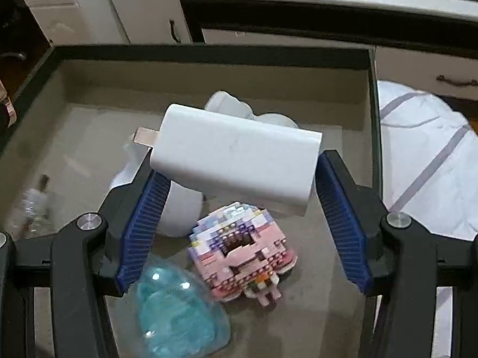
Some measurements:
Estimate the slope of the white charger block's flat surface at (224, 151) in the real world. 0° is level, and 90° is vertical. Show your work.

Normal (right, down, forward): (-0.16, -0.25, -0.95)
Up: (-0.15, -0.46, -0.87)
Result: 13 degrees.

